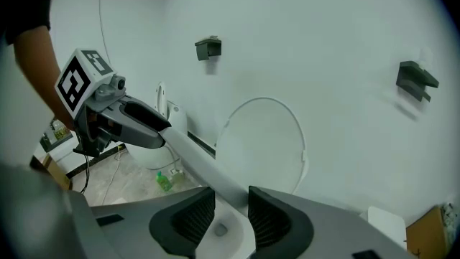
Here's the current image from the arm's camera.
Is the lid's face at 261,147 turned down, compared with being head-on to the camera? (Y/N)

Y

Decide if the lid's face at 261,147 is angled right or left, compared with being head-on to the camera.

left

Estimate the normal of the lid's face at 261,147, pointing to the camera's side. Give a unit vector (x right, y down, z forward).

[-0.64, 0.14, -0.75]

